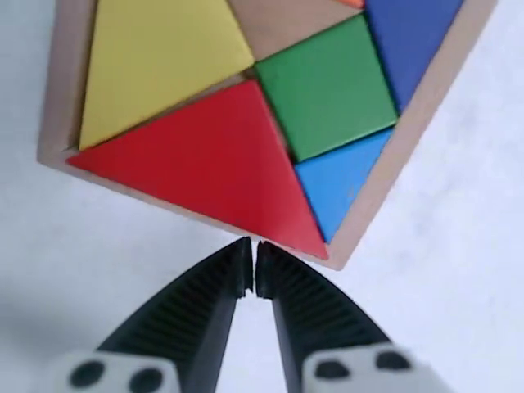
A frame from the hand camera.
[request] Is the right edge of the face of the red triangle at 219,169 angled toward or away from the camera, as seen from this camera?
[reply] Toward the camera
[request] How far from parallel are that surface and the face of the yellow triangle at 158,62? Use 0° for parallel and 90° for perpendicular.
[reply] 1°
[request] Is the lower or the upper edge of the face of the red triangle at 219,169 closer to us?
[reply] The upper edge
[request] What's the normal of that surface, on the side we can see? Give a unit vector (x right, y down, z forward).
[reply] [-0.08, 0.41, -0.91]
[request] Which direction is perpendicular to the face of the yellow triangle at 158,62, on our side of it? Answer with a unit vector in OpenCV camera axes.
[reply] [-0.10, 0.41, -0.91]
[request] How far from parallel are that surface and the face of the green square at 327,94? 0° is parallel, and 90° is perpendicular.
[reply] 3°
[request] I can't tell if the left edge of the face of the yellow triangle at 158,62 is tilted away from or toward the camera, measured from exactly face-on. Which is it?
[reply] Away from the camera
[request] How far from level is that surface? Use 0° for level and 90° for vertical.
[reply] 2°
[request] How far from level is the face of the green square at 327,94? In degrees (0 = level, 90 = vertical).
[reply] 1°
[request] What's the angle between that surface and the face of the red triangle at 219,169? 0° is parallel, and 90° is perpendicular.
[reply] 2°
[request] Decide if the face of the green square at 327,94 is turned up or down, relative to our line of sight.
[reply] Down
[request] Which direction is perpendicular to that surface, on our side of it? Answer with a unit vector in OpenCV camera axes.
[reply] [-0.05, 0.40, -0.92]
